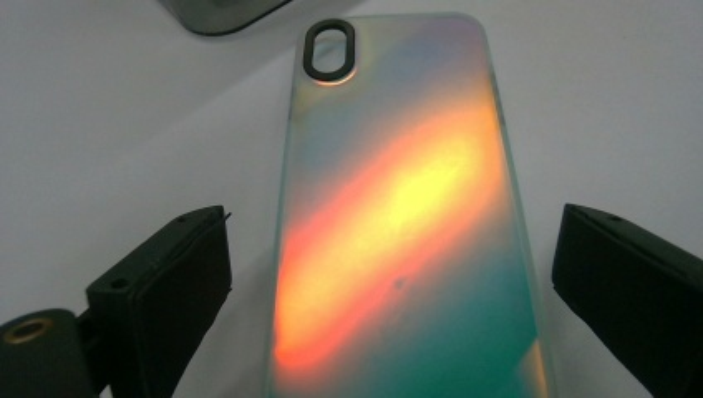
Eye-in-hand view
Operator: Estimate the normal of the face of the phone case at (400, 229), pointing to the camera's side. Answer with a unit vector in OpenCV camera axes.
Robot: x=-0.05, y=-0.42, z=-0.91
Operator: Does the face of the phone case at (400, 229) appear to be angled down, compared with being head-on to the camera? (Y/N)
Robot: N
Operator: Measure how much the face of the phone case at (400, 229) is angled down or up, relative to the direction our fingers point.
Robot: 42 deg up
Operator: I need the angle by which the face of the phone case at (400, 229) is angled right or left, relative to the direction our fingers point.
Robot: 3 deg left
